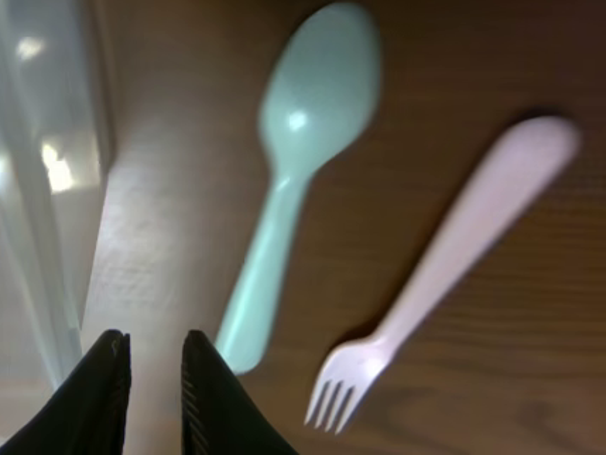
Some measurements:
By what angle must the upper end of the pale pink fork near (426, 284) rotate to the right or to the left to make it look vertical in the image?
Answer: turn it to the left by 39°
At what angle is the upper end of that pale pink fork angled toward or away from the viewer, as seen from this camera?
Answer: toward the viewer by 30°
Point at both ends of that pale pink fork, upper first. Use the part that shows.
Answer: (561, 119) and (308, 426)
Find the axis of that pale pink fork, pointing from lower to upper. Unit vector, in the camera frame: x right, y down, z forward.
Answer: [0.42, -0.78, -0.47]
